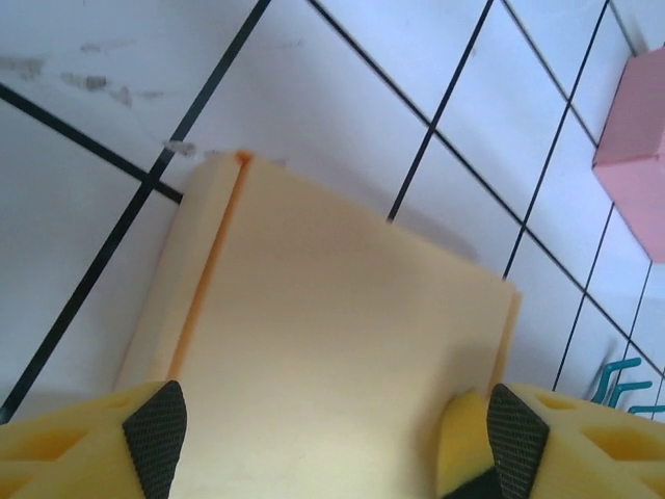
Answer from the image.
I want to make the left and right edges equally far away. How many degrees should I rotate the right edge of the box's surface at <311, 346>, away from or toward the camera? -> Turn it toward the camera by 29 degrees
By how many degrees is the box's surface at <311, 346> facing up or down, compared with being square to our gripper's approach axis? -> Up by 24 degrees
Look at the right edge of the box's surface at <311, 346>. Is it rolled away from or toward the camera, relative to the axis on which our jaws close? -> Away
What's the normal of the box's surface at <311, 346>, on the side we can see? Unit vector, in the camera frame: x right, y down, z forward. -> (0.51, 0.04, -0.86)
